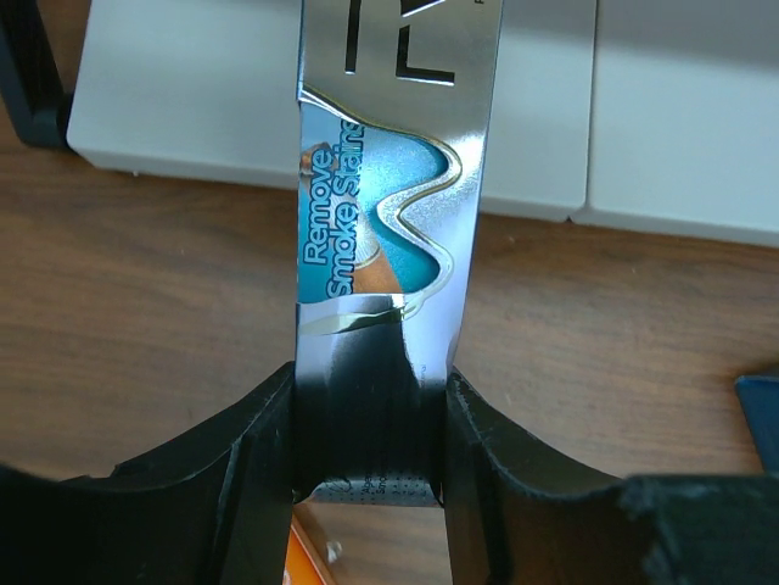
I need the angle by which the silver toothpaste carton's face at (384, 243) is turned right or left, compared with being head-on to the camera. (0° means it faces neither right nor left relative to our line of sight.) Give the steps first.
Normal (right, down, forward): x=0.05, y=0.15, z=-0.99
Result: 2 degrees right
